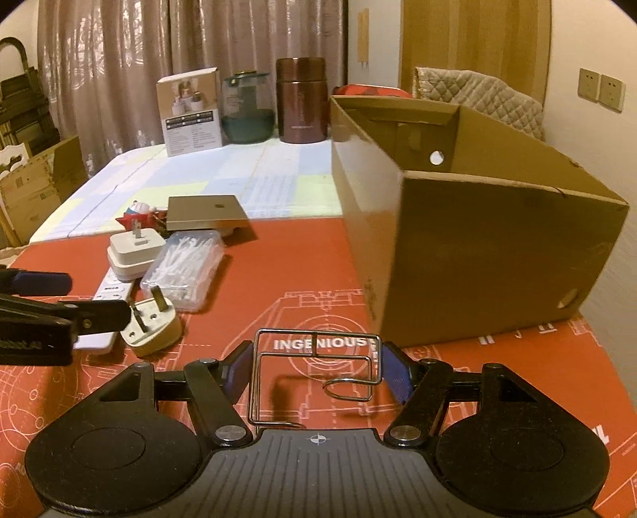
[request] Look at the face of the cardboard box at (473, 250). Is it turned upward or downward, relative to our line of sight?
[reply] down
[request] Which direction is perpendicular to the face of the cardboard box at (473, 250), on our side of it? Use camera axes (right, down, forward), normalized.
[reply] (0.05, 0.61, -0.79)
